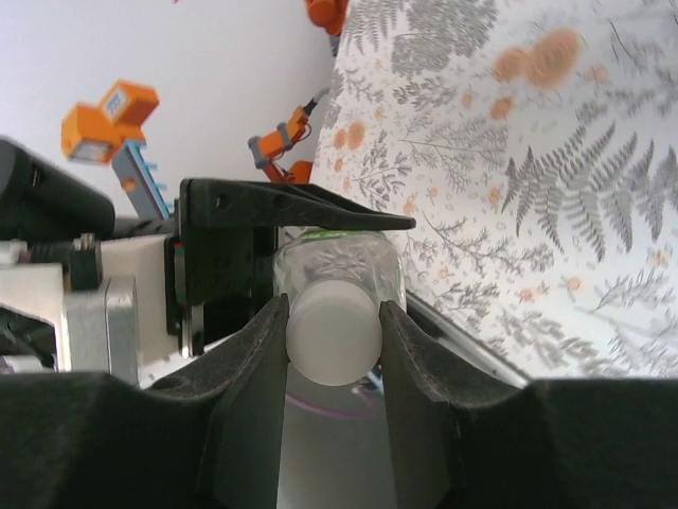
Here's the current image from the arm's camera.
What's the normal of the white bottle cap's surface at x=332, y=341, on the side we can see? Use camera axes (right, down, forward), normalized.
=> [0.04, 0.13, -0.99]
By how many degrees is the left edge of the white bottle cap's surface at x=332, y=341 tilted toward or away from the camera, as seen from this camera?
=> toward by 1°
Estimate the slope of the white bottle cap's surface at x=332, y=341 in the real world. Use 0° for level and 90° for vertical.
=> 60°
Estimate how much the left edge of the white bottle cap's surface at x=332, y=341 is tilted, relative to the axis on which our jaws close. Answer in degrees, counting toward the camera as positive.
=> 3
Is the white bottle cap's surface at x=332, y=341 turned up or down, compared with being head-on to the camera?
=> down
